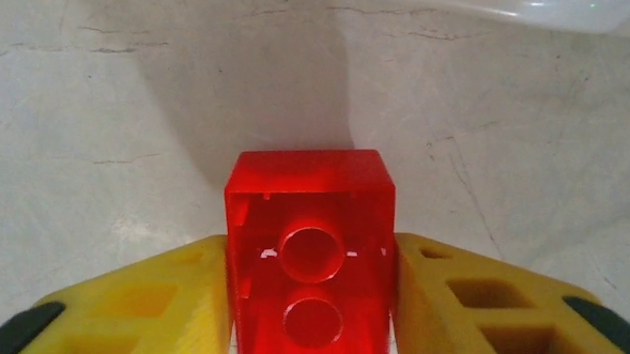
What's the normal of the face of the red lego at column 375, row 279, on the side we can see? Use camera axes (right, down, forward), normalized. (0.02, 0.31, -0.95)
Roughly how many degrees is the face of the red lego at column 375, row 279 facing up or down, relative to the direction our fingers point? Up by 19 degrees
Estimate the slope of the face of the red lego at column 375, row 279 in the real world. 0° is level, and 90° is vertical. 6 degrees
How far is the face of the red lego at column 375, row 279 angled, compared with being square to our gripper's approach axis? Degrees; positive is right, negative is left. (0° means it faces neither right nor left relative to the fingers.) 1
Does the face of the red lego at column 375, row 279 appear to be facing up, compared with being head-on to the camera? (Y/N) N
